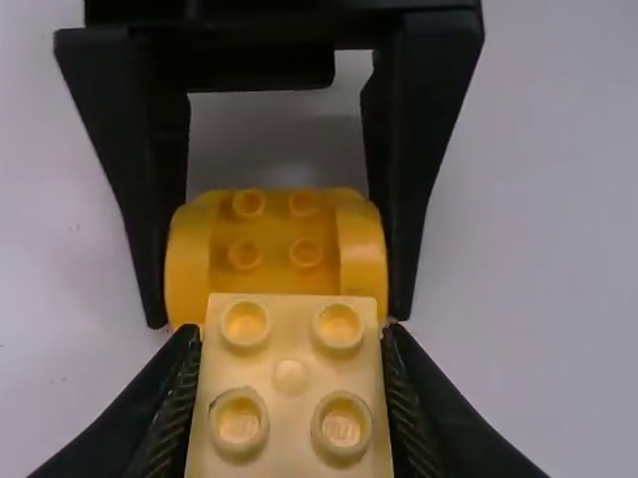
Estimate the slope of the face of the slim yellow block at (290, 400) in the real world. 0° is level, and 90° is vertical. 1 degree
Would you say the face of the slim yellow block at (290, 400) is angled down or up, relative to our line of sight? up
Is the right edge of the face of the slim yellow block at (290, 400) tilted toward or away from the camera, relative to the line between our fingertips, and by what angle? toward the camera by 1 degree
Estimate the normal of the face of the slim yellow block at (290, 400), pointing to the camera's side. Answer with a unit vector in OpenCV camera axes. [0.04, -0.50, -0.87]
